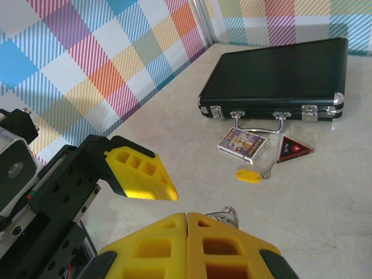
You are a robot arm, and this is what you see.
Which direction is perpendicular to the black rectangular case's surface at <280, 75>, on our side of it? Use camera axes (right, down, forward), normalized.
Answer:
x=-0.38, y=-0.63, z=-0.67
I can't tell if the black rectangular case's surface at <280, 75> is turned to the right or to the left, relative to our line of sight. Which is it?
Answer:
left
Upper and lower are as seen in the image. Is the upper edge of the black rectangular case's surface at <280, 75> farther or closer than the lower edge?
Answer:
farther
